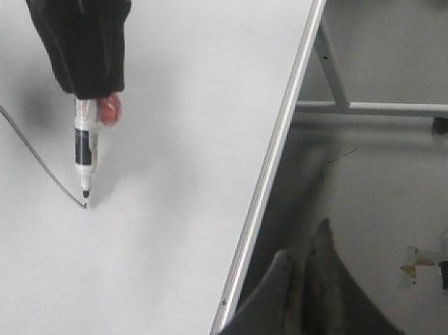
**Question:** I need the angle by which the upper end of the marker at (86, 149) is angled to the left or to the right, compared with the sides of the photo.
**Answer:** right by 1°

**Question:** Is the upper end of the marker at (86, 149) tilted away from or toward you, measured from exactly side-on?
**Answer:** toward

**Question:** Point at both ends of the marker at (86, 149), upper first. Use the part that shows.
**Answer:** (86, 99) and (85, 198)

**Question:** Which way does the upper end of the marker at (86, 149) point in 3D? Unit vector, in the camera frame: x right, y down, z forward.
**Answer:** (0.15, -0.84, -0.52)

